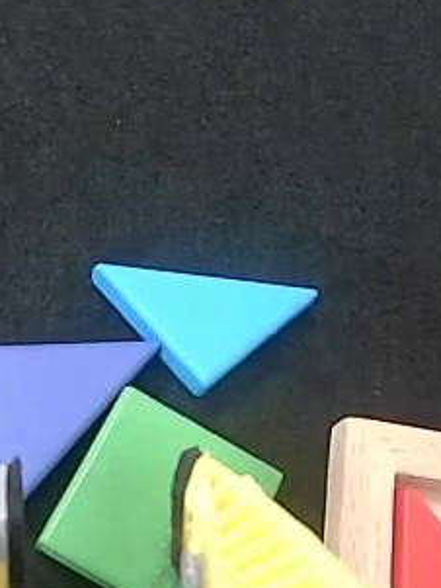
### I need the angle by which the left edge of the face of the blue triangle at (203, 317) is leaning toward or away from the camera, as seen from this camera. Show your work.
Normal (right, down, forward): x=0.23, y=-0.42, z=-0.88
Result: toward by 13°

